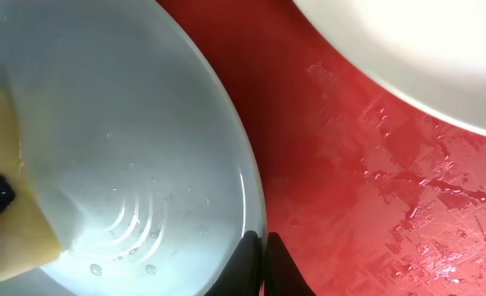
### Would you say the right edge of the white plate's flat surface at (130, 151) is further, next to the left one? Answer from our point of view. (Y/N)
N

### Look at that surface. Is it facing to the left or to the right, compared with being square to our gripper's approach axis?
To the left.

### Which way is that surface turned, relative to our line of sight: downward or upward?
Downward.

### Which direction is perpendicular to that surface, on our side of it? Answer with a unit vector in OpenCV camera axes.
[-0.29, 0.25, -0.92]

